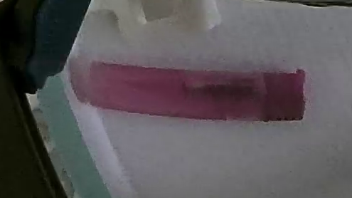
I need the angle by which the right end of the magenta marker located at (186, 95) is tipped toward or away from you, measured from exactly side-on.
14° toward
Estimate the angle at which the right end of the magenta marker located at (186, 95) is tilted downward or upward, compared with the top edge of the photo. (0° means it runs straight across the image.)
5° down
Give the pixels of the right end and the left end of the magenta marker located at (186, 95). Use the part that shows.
(305, 98) and (68, 78)
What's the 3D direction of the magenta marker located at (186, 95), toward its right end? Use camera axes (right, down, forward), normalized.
x=0.96, y=0.08, z=-0.25
